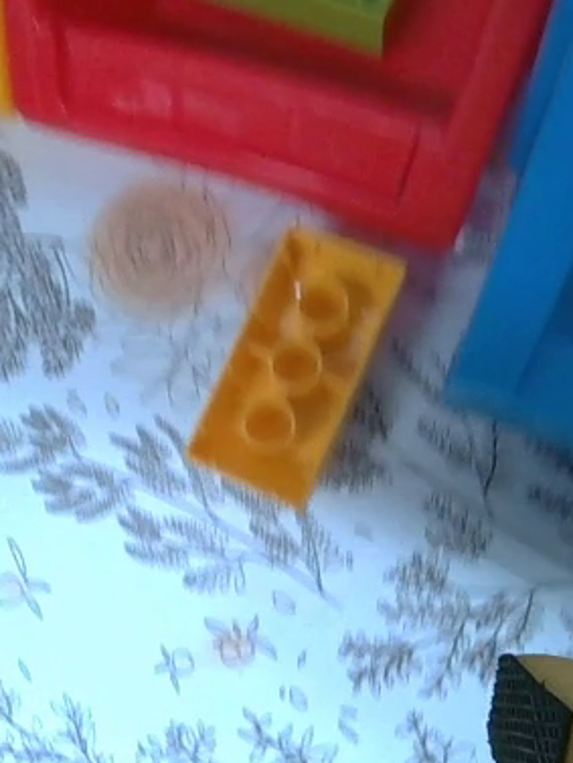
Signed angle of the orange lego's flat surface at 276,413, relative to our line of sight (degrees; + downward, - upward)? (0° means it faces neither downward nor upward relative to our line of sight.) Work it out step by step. Normal (right, down, forward): [-0.12, -0.23, -0.97]
Result: -11
